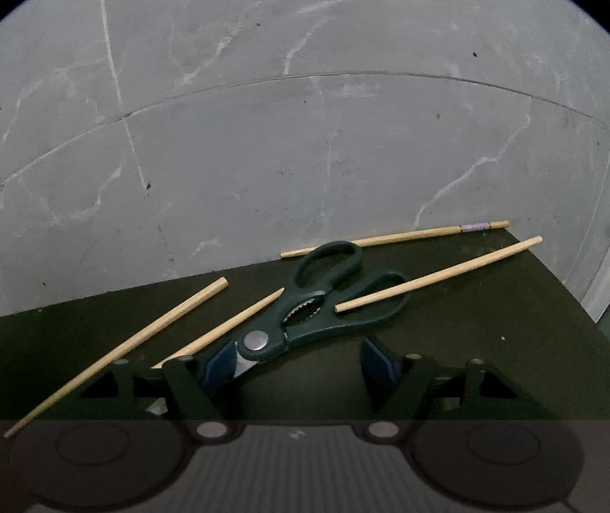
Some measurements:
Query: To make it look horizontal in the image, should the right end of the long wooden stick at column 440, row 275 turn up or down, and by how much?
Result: Turn it down by 19°
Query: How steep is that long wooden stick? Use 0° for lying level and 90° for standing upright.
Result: 2°
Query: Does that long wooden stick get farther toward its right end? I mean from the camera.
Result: Yes
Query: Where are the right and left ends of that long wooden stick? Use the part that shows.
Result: column 541, row 238 and column 334, row 309
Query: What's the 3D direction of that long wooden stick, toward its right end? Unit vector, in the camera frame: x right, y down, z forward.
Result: (0.95, -0.23, 0.22)
